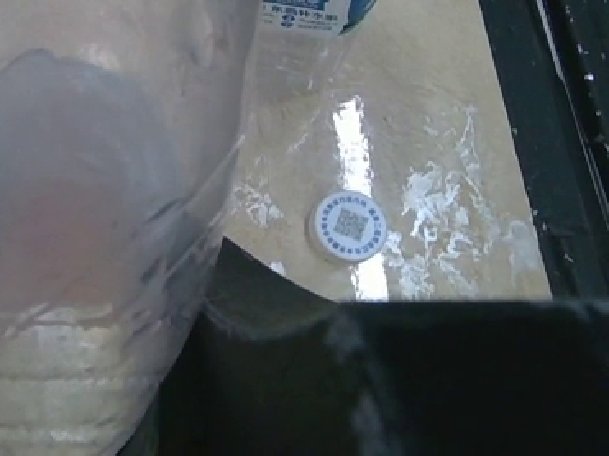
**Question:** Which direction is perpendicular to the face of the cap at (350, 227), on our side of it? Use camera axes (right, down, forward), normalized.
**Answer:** (0.10, -0.15, -0.98)

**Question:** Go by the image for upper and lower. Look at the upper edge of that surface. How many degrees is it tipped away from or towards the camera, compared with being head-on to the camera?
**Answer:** Away by 9°

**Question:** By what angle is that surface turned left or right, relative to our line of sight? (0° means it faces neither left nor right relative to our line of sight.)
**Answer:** Right by 9°

